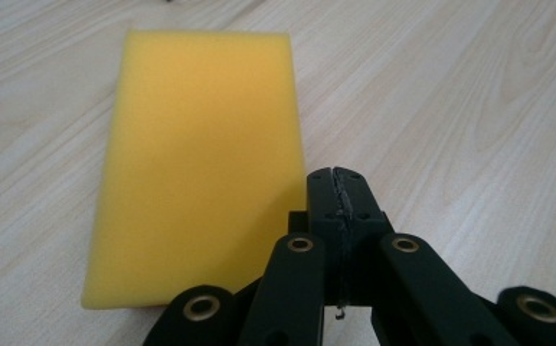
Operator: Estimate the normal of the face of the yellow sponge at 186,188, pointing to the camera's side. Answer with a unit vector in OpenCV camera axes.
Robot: (0.04, -0.30, -0.95)
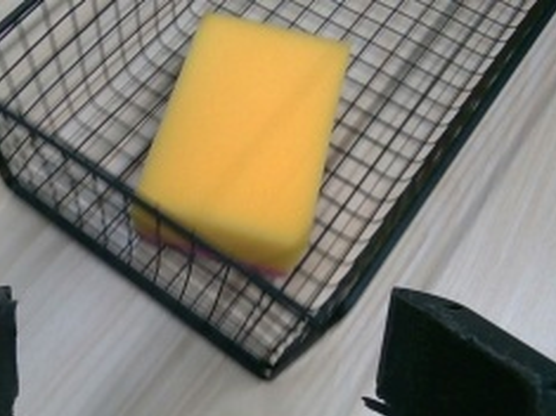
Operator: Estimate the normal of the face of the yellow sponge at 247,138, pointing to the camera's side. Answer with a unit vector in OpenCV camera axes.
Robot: (0.19, -0.49, -0.85)
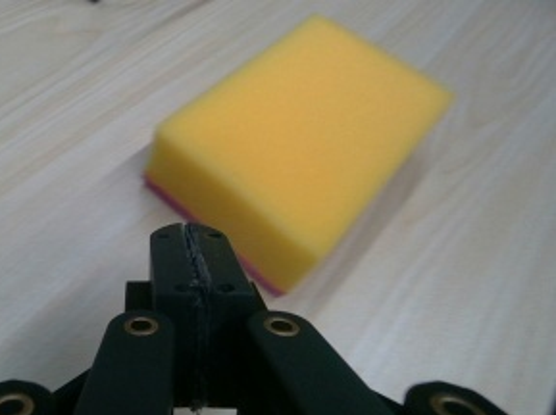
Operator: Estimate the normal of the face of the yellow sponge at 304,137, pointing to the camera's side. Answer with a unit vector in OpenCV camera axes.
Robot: (0.34, -0.52, -0.78)
